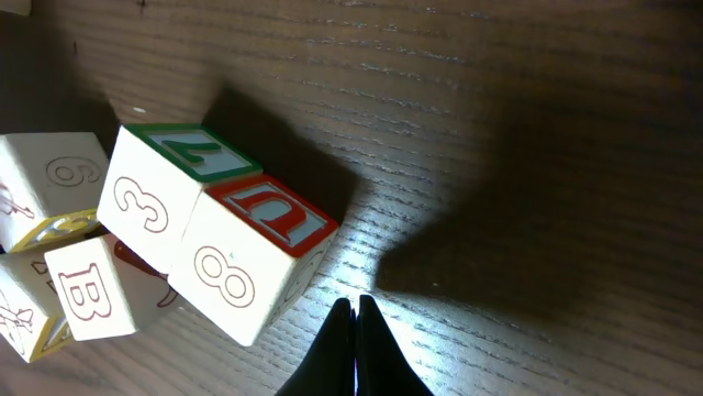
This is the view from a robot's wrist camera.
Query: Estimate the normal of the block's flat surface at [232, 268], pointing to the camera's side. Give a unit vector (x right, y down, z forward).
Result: (-0.32, 0.17, -0.93)
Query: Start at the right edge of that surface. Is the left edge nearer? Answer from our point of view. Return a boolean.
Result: False
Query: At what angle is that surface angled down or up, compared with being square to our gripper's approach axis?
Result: Up by 14 degrees
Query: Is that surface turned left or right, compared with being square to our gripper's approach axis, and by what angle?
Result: Left by 19 degrees
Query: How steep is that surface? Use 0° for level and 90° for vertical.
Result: 2 degrees
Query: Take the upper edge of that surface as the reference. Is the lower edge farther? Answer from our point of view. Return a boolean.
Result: True
